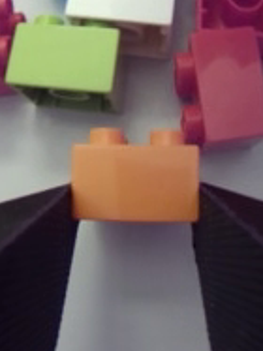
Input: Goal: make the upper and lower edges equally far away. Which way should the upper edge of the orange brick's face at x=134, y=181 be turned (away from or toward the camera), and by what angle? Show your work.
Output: Normal (right, down, forward): (-0.04, 0.04, -1.00)
Result: turn it 3 deg away from the camera
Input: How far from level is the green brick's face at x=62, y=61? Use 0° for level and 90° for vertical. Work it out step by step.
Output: Normal (right, down, forward): (-0.06, -0.05, -1.00)
Up: (-0.08, -0.06, -1.00)
Result: 1 deg
